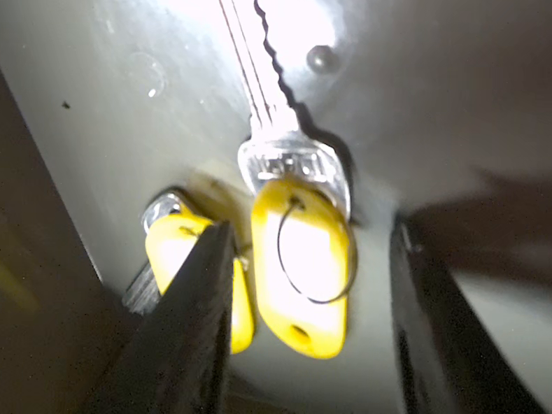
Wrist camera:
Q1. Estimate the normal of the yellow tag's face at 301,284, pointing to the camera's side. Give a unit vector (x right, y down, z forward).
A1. (-0.40, 0.61, -0.68)

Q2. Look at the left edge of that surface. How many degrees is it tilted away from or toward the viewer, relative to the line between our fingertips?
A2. 20° away from the viewer

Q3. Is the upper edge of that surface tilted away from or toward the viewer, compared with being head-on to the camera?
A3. Toward the viewer

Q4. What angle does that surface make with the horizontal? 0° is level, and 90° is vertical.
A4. 4°

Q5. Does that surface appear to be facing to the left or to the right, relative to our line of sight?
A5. To the left

